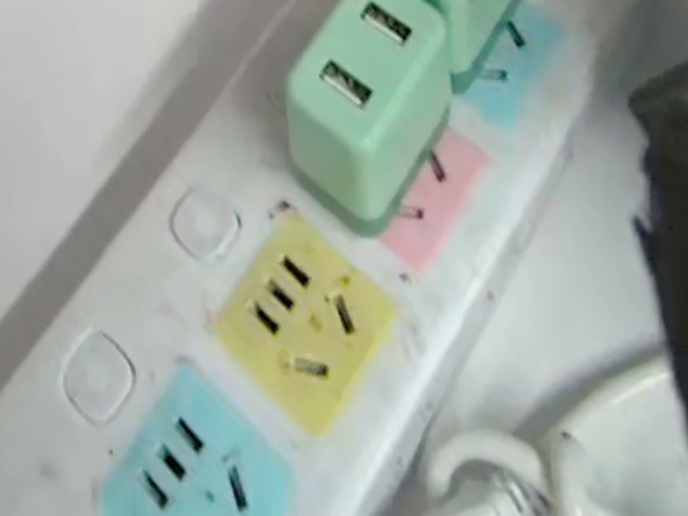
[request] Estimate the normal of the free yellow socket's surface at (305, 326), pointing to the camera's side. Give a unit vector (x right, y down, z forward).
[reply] [-0.05, -0.34, -0.94]
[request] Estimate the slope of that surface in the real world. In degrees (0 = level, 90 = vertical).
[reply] 1 degree
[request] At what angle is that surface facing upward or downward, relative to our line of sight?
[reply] 17 degrees up
